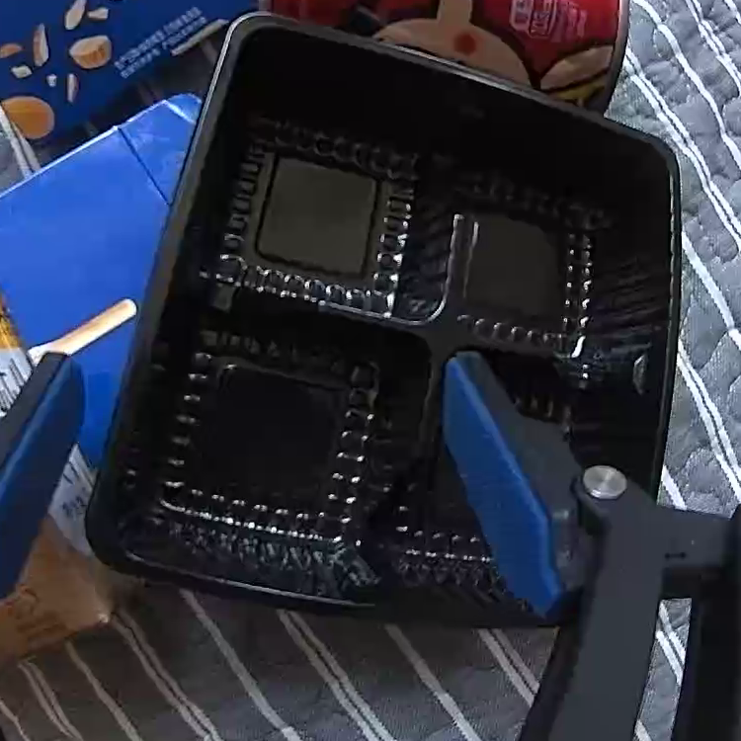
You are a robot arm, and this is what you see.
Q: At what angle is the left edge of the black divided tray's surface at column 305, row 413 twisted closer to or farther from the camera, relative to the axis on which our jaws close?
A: 3 deg closer
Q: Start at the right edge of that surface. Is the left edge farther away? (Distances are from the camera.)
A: nope
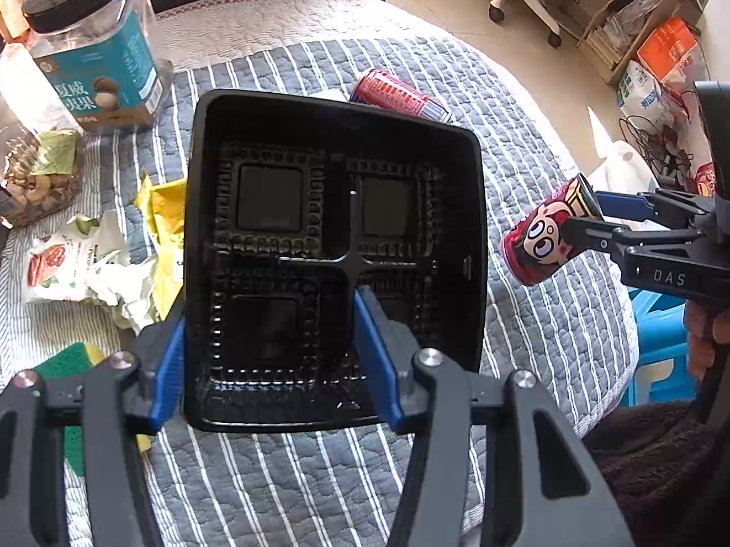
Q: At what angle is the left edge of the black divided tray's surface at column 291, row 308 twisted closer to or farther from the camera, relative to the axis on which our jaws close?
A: 5 deg closer
